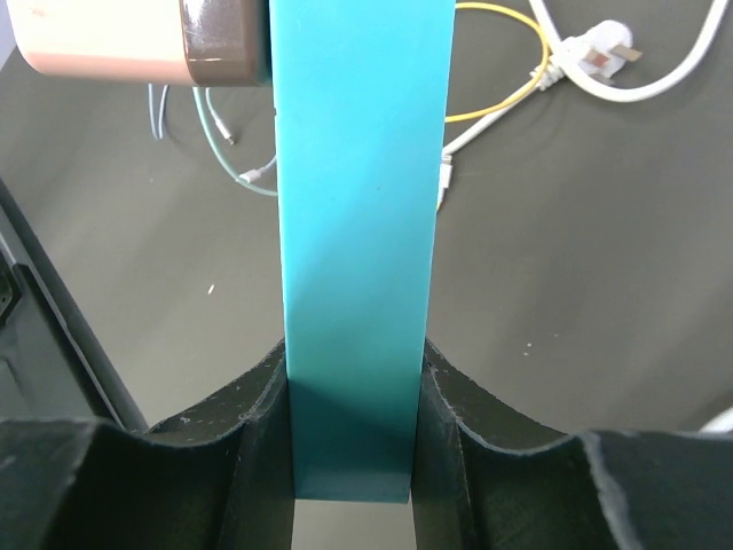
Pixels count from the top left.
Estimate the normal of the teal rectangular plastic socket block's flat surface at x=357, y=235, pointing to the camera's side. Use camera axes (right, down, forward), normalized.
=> x=-0.03, y=0.36, z=-0.93
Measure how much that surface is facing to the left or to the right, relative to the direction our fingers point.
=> 2 degrees left.
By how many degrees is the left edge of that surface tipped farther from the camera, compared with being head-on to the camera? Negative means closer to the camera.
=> 3
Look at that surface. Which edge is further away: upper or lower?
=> Lower.
